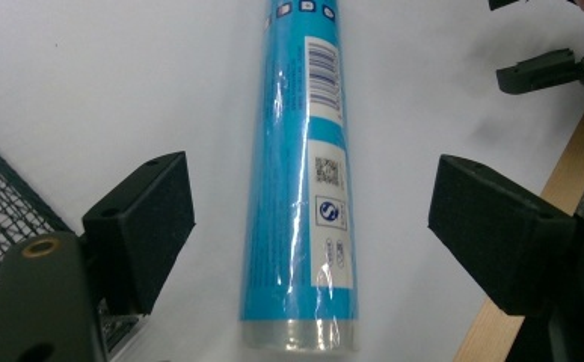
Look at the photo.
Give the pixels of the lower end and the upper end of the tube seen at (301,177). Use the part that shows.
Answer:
(298,352) and (304,0)
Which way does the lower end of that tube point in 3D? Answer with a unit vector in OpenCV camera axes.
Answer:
x=-0.03, y=0.92, z=-0.39
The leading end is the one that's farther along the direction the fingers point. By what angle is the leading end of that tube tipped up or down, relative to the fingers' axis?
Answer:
Up by 49°
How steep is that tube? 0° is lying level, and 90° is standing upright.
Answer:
1°
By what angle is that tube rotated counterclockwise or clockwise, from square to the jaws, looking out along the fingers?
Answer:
Clockwise by 2°
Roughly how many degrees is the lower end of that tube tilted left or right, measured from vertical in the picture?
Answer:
Left by 1°
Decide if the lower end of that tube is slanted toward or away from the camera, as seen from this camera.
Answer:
Toward
